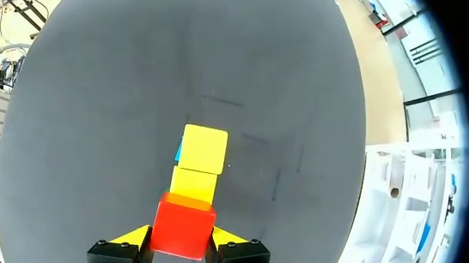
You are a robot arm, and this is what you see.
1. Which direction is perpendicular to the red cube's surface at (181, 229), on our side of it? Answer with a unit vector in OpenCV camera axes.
x=0.26, y=-0.18, z=-0.95
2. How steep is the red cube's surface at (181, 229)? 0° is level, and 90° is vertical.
2 deg
